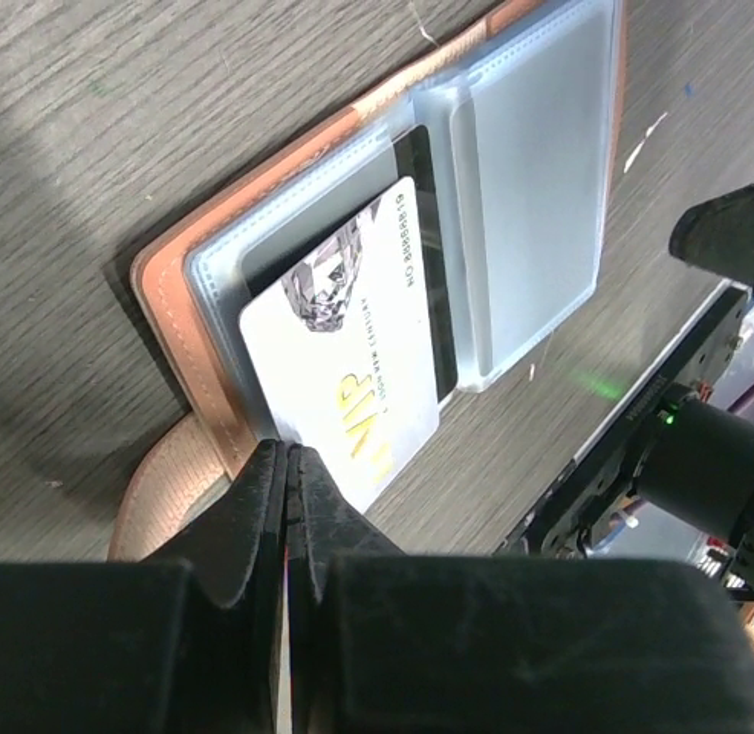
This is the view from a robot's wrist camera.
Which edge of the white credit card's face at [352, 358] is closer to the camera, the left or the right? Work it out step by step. Normal (right, down, forward): (0.73, 0.38, -0.56)
Result: The left edge.
